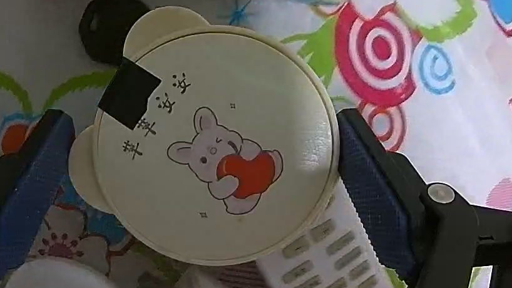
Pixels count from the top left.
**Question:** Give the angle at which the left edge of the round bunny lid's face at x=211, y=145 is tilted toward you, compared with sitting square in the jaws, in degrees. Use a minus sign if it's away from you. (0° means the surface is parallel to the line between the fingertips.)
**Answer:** -4

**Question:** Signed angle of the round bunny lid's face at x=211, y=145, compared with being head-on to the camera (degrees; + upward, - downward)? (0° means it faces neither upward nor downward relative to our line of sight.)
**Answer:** -6

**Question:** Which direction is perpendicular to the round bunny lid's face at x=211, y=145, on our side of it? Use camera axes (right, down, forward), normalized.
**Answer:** x=0.07, y=0.11, z=-0.99

